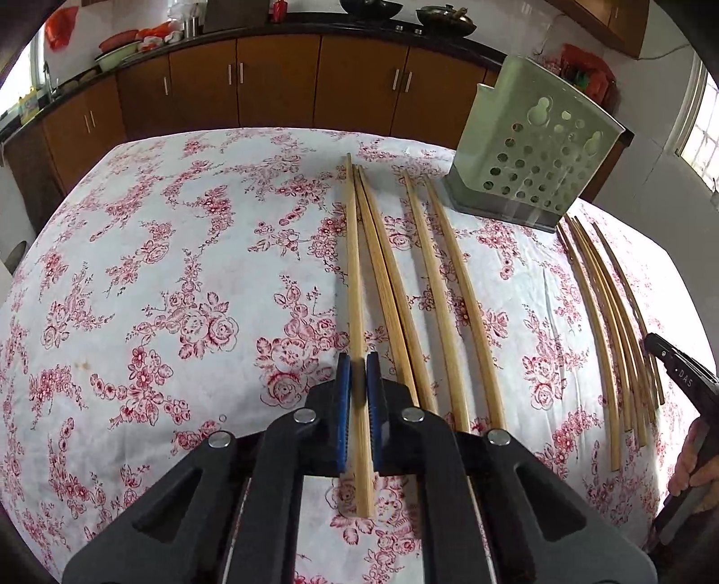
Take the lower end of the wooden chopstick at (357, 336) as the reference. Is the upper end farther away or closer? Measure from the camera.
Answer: farther away
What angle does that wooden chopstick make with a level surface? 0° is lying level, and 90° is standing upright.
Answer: 0 degrees
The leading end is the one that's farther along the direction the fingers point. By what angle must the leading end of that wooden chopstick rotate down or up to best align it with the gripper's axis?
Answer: turn it 40 degrees down
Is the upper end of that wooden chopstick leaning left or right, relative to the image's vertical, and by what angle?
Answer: 3 degrees left
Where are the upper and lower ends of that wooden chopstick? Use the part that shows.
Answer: (348, 153) and (366, 517)
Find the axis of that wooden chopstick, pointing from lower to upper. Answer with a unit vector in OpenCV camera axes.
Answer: (-0.05, -0.82, 0.56)
